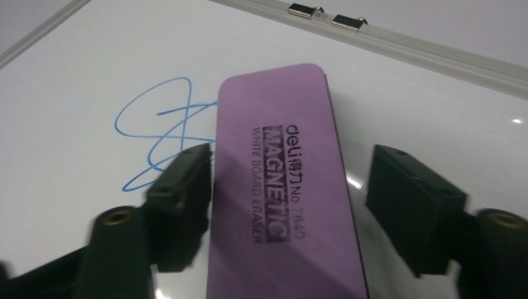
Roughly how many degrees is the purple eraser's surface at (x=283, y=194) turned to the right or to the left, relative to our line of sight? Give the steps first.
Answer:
Normal (right, down, forward): x=-0.17, y=-0.42, z=-0.89
Result: left by 6°
